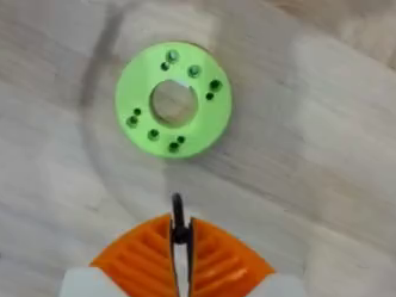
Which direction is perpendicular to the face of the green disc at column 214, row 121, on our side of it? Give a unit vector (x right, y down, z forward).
x=0.04, y=0.29, z=-0.96
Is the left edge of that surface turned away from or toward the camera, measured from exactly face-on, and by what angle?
4° toward
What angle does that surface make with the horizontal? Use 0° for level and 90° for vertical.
1°
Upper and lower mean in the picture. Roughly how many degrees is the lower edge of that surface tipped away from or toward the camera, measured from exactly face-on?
13° away
